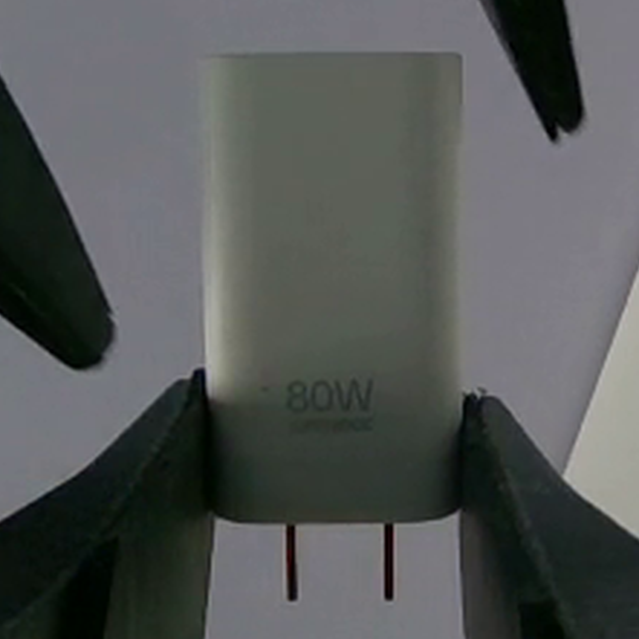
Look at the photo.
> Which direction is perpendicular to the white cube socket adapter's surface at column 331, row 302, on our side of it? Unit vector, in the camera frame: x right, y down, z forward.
x=-0.02, y=0.16, z=-0.99
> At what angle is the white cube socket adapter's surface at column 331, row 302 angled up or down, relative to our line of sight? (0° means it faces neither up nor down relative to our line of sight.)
Down by 8°
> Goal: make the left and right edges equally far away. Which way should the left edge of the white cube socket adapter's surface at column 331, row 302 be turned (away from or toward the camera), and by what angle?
0°
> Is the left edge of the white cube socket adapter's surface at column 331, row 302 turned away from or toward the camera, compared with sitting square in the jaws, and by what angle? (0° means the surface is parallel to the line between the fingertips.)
Toward by 3°
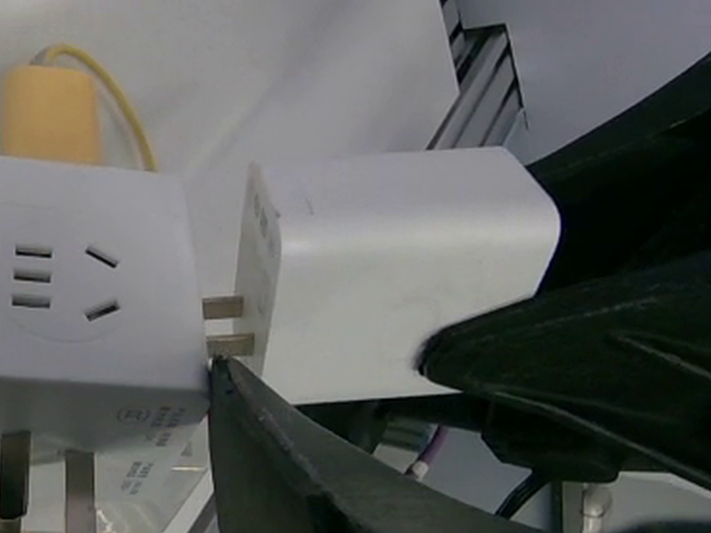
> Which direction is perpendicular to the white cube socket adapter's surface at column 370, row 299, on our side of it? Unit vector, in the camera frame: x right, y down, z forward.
x=0.31, y=0.63, z=-0.71
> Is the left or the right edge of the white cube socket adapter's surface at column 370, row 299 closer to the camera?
Left
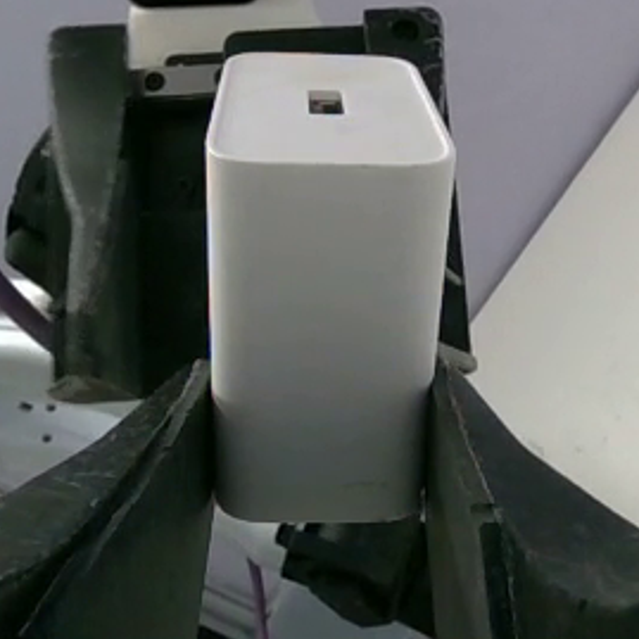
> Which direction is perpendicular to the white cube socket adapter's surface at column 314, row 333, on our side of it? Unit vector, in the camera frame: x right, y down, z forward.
x=0.00, y=0.48, z=-0.88
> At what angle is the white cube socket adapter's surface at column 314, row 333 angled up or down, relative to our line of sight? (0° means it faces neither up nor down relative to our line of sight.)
Down by 29°
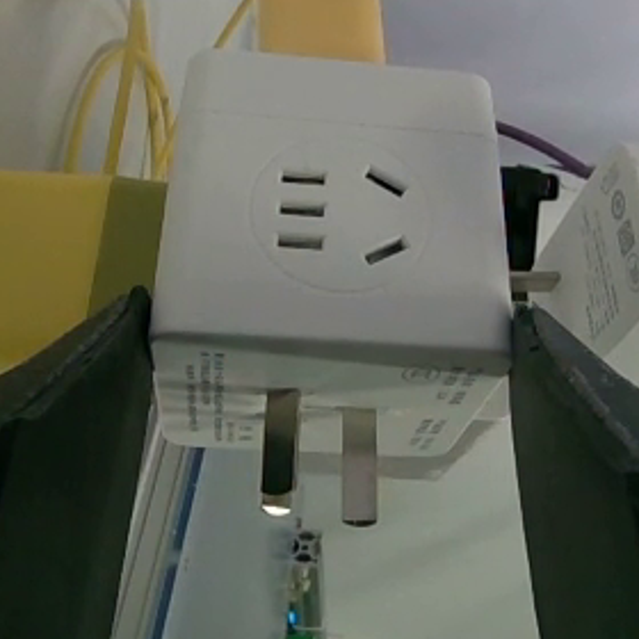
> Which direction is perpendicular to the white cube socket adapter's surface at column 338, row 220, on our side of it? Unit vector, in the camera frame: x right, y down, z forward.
x=0.09, y=-0.42, z=-0.90
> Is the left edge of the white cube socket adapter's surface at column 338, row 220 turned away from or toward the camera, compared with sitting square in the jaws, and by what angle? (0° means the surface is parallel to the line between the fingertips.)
Toward by 8°
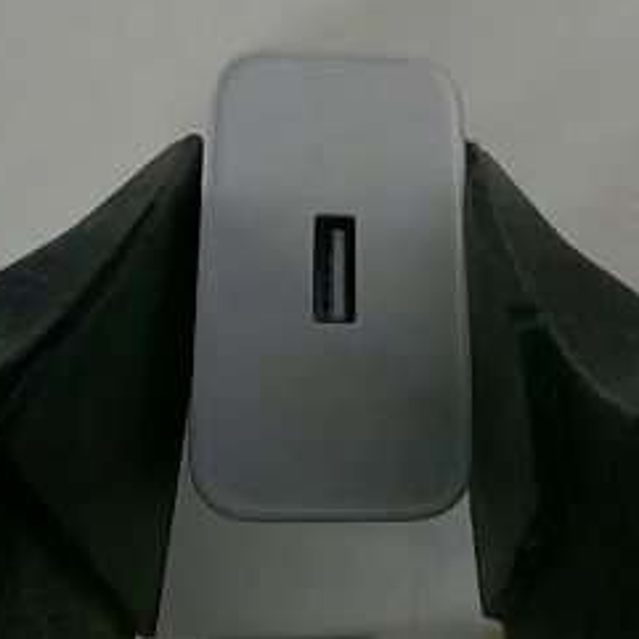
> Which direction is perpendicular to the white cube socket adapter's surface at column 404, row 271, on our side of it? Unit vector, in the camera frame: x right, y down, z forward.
x=0.04, y=-0.19, z=-0.98
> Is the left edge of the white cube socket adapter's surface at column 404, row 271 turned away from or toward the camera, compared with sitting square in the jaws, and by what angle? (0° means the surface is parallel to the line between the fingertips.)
Toward by 5°
